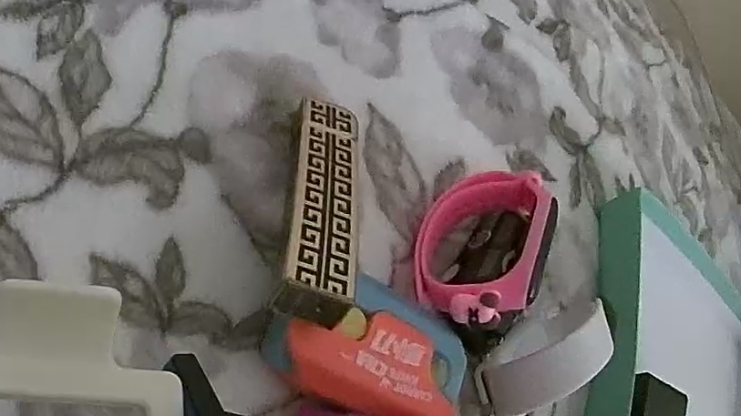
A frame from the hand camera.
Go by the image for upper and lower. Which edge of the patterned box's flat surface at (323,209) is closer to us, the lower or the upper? The lower edge
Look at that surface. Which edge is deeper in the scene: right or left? The right edge
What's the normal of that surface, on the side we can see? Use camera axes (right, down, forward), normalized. [0.46, -0.63, -0.63]
